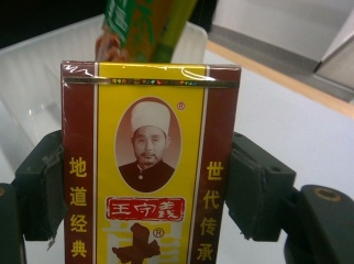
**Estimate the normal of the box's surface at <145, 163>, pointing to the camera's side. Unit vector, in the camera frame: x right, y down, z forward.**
(0.22, 0.17, -0.96)

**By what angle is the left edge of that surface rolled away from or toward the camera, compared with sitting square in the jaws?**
away from the camera by 1°

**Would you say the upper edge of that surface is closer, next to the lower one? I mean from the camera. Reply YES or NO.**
YES

